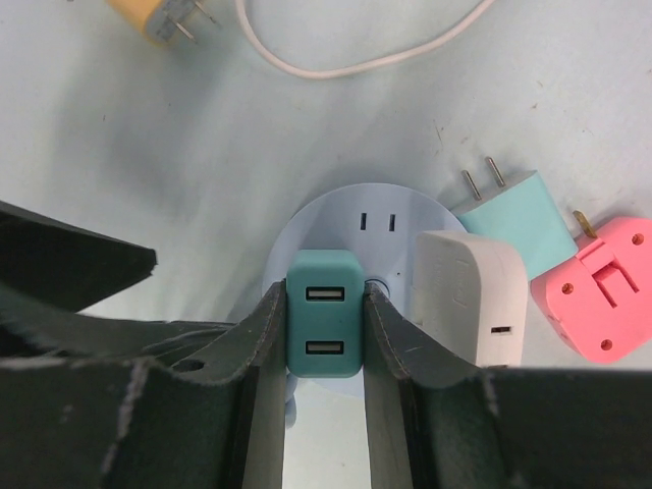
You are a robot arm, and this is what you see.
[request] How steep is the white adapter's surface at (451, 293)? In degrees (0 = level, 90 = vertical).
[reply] 79°
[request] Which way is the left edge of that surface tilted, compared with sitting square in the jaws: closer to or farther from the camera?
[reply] farther
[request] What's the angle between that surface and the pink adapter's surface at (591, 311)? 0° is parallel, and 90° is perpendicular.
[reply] 78°
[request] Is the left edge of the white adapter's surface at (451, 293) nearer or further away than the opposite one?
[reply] further away
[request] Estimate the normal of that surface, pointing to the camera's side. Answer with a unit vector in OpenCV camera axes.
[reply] (-0.98, -0.01, -0.18)
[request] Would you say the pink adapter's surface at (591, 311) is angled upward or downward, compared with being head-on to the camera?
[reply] down
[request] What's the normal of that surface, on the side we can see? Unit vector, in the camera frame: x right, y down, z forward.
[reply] (-0.04, 0.11, -0.99)
